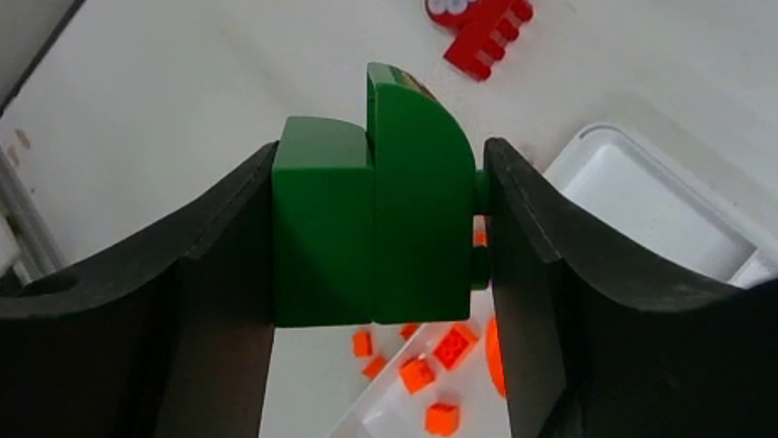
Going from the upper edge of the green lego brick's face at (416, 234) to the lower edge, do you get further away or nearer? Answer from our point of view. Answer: Further away
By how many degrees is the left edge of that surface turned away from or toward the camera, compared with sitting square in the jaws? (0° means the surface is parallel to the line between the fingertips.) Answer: 9° toward
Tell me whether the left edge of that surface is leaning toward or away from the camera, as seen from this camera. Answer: Toward
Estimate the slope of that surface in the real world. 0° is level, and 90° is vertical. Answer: 40°
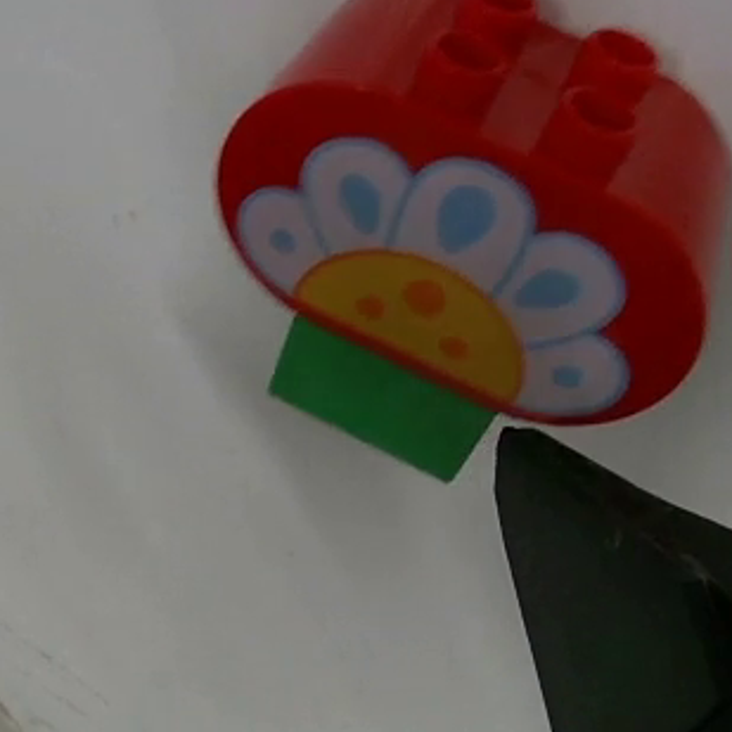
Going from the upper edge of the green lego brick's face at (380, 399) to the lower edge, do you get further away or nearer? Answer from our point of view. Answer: Further away
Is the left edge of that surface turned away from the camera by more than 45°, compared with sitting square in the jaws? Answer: No
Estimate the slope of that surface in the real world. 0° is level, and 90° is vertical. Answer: 4°
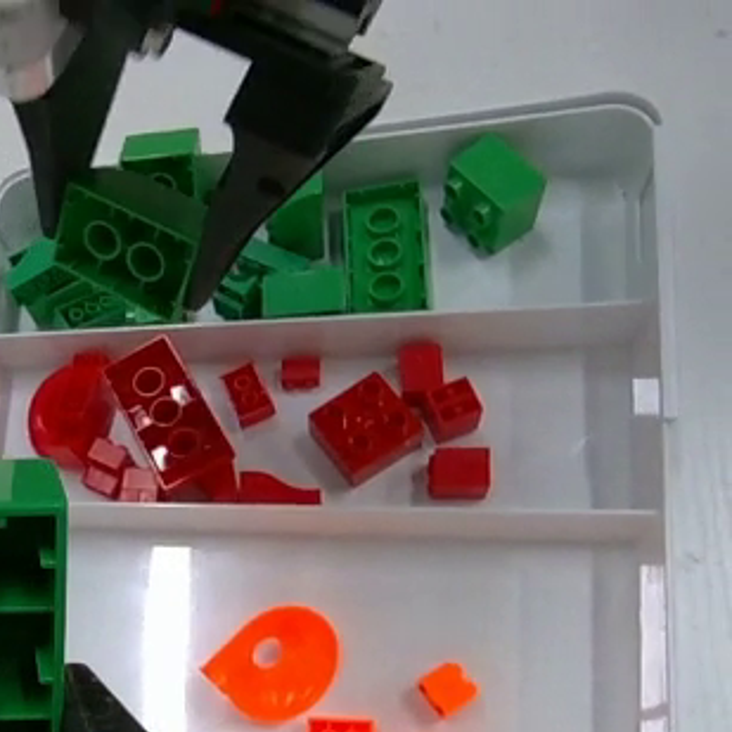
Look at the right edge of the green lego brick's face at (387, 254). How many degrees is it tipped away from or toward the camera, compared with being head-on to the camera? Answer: 1° away
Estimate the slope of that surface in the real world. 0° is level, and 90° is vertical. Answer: 3°
